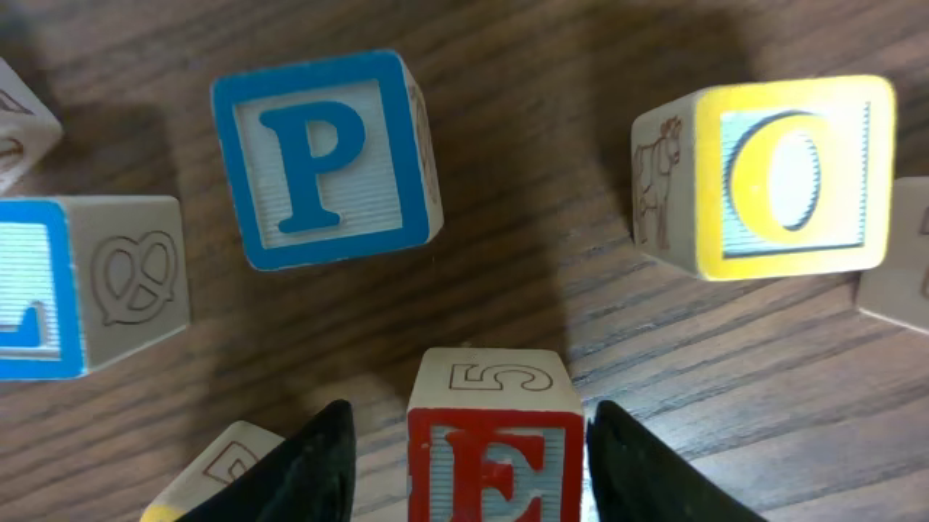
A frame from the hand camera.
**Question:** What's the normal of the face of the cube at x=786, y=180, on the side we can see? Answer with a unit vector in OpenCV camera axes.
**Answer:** [-0.01, 0.17, -0.99]

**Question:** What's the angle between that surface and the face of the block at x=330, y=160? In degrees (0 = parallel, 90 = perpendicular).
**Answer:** 1°.

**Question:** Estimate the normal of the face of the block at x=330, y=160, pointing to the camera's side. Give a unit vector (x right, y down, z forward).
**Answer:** [-0.03, 0.17, -0.98]

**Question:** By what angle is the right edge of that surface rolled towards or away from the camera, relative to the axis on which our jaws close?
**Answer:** Towards by 2°.

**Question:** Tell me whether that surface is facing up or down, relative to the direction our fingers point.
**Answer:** Up.

